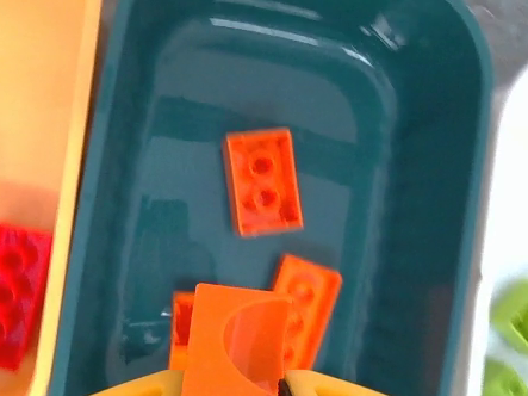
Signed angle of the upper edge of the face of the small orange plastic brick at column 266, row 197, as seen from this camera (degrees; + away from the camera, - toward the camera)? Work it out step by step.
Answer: Normal (right, down, forward): (0.15, 0.04, -0.99)
Result: -2
